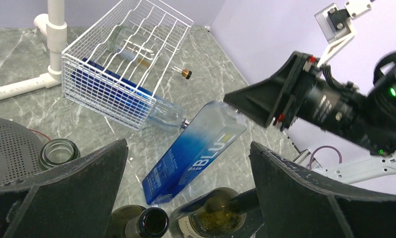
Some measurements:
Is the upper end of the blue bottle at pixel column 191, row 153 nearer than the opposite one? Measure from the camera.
Yes.
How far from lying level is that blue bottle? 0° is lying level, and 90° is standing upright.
72°.
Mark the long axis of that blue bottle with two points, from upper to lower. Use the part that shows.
column 233, row 107 and column 146, row 202
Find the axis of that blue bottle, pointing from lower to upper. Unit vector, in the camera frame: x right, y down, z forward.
(0.55, -0.67, -0.50)
